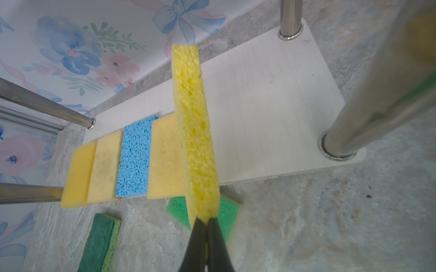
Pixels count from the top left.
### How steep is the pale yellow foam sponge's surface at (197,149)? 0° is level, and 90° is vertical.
37°.

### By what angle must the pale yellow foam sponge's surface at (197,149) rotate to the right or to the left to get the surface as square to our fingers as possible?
Turn it 11° to the left.

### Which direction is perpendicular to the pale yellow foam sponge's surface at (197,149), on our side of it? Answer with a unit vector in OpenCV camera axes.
(0.23, -0.19, -0.95)

